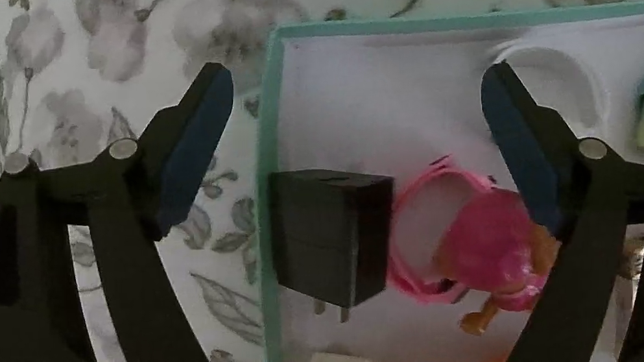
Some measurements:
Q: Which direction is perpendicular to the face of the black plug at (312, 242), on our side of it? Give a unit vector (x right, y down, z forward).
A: (-0.62, 0.18, -0.76)
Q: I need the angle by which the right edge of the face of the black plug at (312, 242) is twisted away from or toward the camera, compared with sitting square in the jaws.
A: 35° toward.
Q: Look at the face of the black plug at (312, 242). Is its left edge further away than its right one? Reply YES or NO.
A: YES
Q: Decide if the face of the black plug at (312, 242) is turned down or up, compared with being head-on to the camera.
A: Down.
